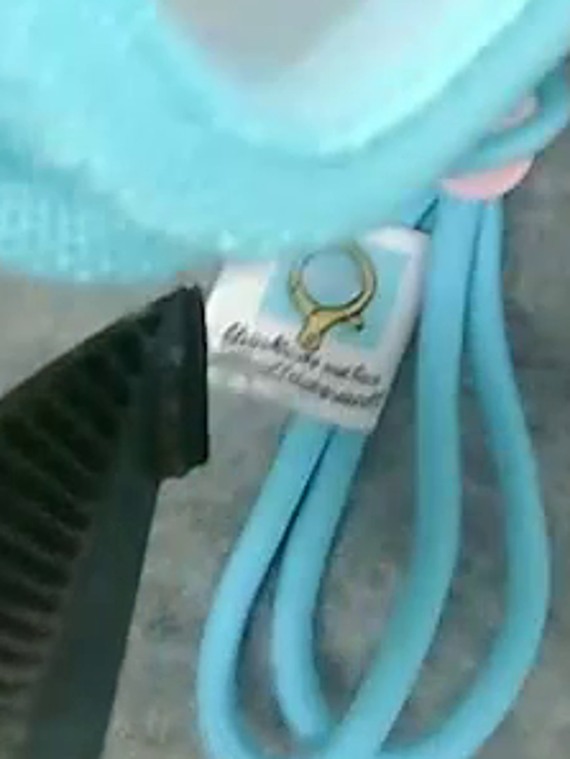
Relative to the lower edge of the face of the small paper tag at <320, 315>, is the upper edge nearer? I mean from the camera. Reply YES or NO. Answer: YES
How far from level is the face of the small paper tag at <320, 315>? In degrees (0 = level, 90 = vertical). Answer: 7°
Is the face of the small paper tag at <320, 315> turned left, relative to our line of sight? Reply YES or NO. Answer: NO
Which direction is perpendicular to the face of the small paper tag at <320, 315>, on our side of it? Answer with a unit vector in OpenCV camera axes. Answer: (0.11, 0.30, -0.95)
